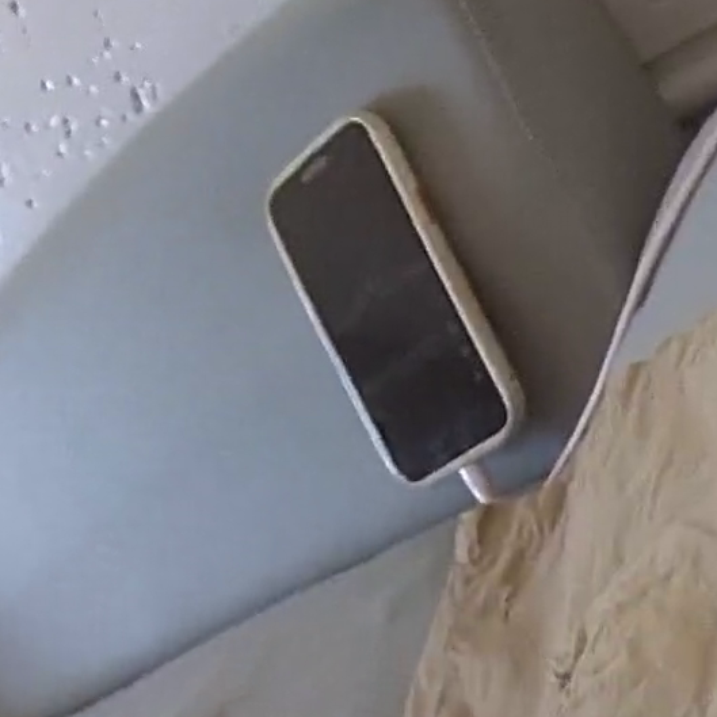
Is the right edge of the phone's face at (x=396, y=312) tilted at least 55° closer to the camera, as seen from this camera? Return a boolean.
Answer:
false
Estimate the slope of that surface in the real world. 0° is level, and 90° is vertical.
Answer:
58°
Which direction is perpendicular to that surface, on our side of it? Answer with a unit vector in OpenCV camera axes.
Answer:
x=-0.61, y=0.24, z=-0.75
